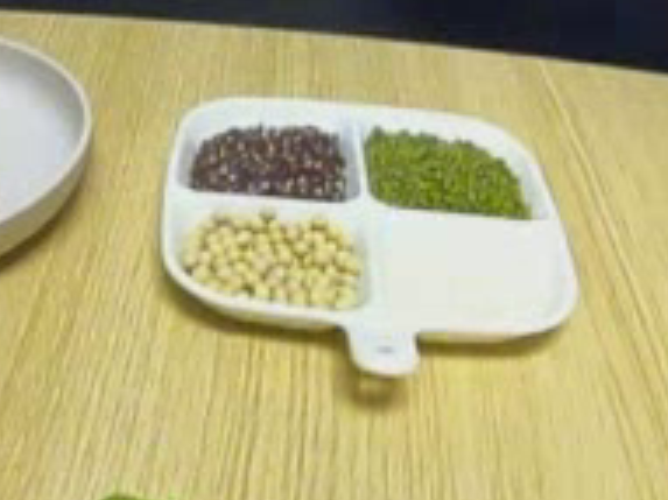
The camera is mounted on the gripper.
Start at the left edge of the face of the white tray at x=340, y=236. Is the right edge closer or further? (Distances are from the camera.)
further
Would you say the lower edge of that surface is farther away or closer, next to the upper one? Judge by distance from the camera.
closer
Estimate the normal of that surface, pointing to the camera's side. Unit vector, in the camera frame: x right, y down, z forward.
[0.12, -0.80, -0.59]
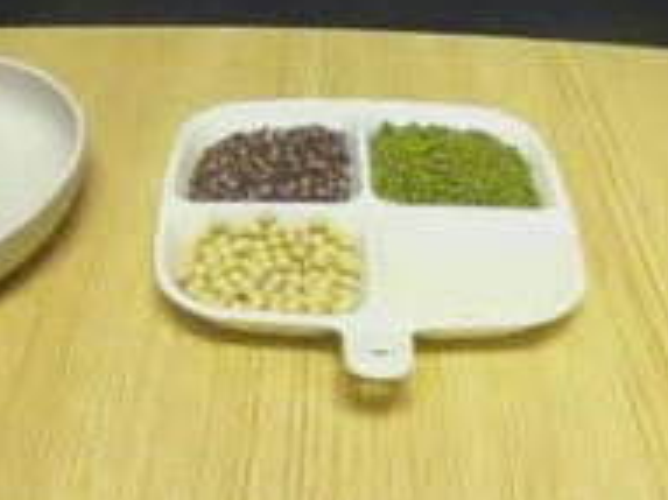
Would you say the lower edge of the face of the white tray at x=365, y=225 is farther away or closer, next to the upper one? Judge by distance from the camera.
closer
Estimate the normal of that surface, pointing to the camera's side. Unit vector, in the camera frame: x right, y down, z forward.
[0.04, -0.79, -0.61]
